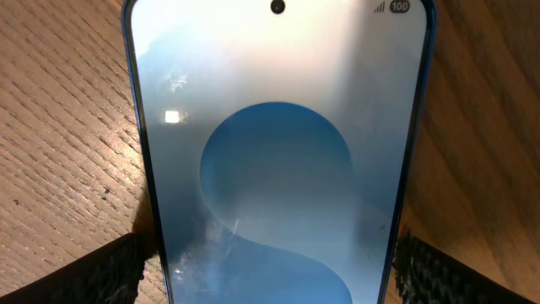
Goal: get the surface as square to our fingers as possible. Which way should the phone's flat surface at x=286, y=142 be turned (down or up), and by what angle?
turn it 5 degrees down

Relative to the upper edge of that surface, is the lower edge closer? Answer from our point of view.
no

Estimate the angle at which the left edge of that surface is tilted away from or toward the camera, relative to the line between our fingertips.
1 degree toward the camera

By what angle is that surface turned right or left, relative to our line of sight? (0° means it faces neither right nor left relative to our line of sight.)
3 degrees right

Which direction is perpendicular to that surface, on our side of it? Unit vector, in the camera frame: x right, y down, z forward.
[0.00, 0.35, -0.94]

